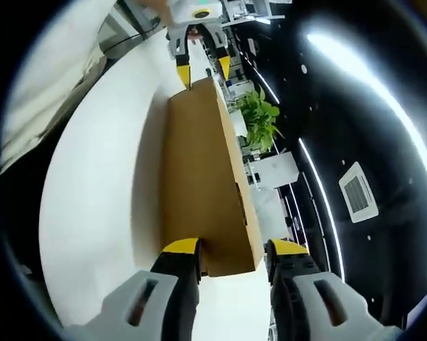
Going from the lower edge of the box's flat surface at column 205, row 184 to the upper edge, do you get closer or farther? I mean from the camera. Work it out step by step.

Normal (right, down, forward): x=-0.42, y=-0.39, z=-0.82
Result: farther

